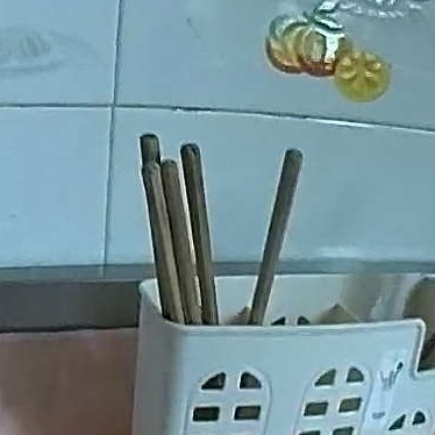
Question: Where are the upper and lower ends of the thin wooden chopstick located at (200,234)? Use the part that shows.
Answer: (189,143) and (212,325)

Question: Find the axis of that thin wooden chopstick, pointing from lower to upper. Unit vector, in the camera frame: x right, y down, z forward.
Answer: x=-0.08, y=-0.81, z=-0.59

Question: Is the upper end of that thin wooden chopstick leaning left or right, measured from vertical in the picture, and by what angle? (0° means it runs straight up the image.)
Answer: 7 degrees left

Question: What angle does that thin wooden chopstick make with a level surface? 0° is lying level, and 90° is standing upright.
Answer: 67 degrees

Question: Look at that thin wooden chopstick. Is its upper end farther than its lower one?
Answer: no

